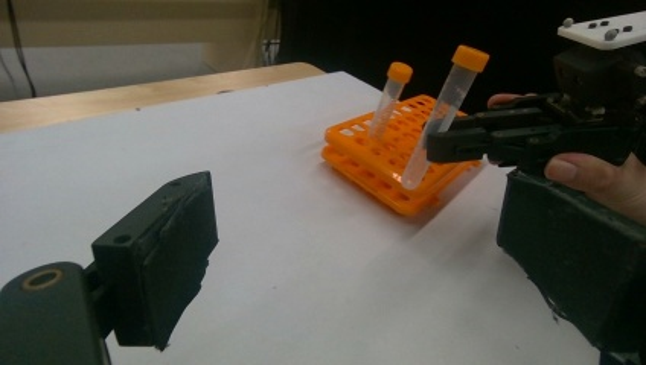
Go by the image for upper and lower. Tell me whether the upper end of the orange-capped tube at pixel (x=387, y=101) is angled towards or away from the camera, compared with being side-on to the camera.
towards the camera
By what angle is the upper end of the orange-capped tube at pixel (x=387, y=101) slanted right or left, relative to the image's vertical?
23 deg right
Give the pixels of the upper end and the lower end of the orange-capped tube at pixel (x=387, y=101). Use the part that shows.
(x=404, y=63) and (x=372, y=137)
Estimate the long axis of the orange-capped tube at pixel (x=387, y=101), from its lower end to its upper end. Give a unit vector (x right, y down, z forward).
[0.23, -0.68, -0.69]
